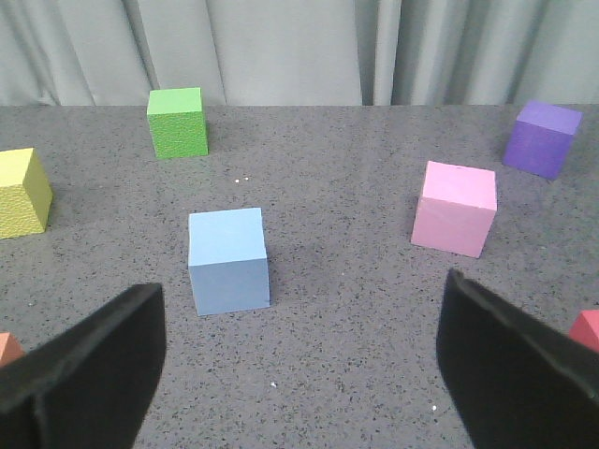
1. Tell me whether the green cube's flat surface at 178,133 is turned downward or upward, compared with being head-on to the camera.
down
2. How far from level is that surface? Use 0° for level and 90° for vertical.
89 deg
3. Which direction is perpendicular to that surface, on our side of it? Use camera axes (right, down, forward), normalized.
(0.17, 0.68, -0.72)
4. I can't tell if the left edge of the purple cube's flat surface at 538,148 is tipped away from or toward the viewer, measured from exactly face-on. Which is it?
away
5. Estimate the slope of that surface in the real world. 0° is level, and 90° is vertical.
90 deg
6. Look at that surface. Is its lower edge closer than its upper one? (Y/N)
N
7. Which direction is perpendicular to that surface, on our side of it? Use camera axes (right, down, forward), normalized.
(-0.58, 0.55, -0.60)
